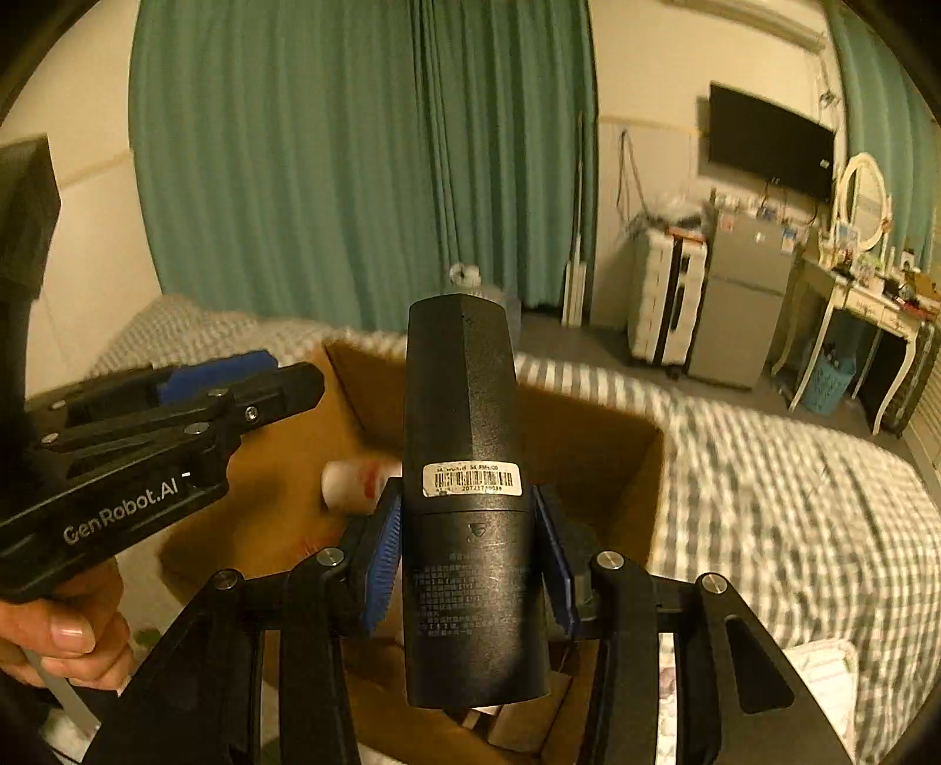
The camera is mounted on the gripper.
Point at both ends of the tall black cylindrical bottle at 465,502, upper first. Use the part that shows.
451,294 and 482,706
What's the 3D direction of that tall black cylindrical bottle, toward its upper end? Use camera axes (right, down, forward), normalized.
[-0.08, -0.82, 0.56]
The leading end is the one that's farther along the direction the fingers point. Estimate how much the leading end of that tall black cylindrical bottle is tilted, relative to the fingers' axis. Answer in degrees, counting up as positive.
43
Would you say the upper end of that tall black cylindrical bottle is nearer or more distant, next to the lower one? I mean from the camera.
more distant
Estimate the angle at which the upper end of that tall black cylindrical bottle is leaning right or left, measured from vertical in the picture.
4° left
